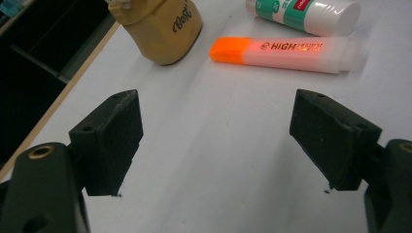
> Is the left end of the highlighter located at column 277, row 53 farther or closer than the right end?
farther
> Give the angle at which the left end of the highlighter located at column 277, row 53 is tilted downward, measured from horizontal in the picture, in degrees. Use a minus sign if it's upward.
-2
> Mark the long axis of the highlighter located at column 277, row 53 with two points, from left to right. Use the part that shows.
column 209, row 50 and column 360, row 56
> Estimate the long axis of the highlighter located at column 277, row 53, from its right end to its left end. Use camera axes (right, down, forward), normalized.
(-0.73, -0.22, 0.64)
